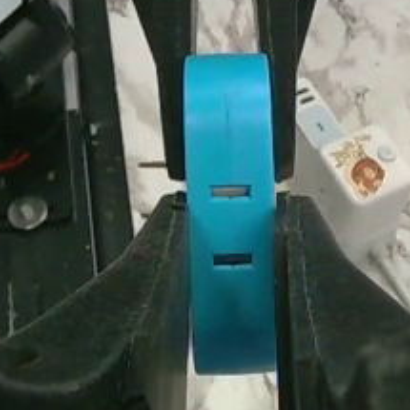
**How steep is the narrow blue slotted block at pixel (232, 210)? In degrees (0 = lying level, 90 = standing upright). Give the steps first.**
Ends: lower (239, 372); upper (225, 54)
Axis, upper to lower (right, down, forward): x=0.05, y=1.00, z=0.08
Up: x=-0.05, y=-0.49, z=-0.87
Result: 34 degrees.

